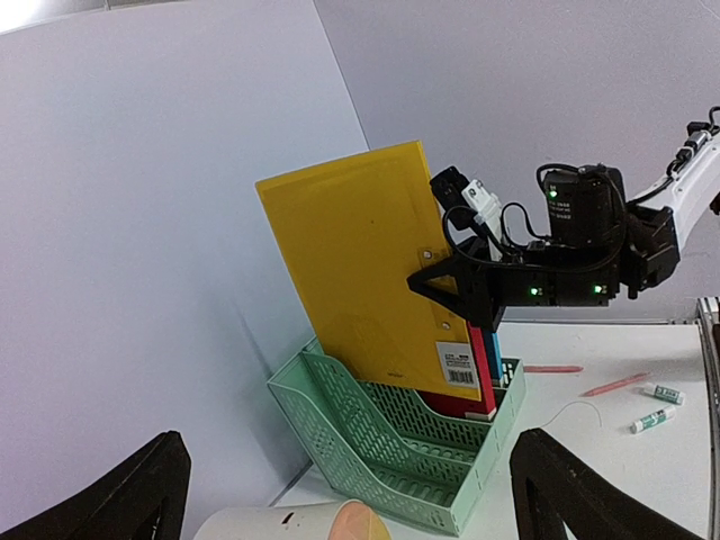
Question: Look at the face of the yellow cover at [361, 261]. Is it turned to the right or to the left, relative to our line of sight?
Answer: Left.

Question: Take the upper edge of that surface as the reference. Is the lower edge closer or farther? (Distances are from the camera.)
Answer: Farther.

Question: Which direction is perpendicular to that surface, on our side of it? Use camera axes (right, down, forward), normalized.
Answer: x=-0.52, y=0.48, z=-0.71

